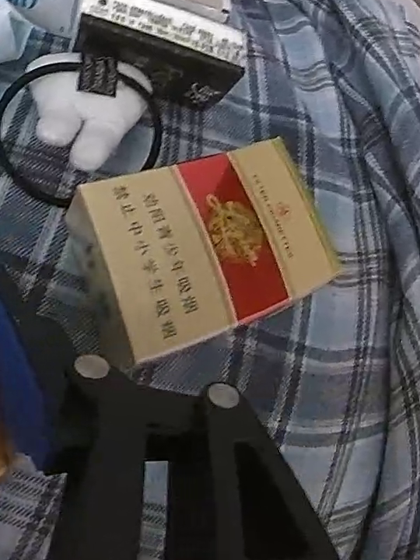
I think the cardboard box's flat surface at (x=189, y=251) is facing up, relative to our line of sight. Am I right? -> Yes.
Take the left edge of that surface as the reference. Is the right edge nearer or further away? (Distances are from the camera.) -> Further away.
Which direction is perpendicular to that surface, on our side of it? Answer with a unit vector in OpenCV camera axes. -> (0.45, -0.35, -0.82)
